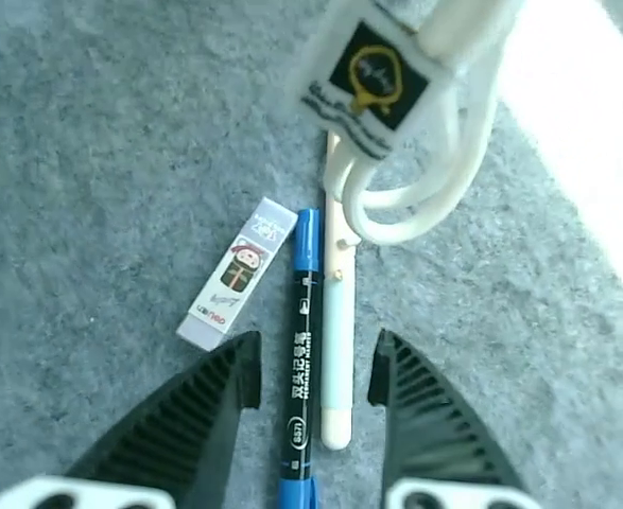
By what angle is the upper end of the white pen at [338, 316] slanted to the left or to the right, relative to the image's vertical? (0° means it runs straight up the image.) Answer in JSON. {"direction": "none", "degrees": 0}
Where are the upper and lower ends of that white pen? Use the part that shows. [339, 193] and [337, 449]
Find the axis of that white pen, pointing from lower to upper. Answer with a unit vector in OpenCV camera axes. (0.02, -0.99, 0.16)
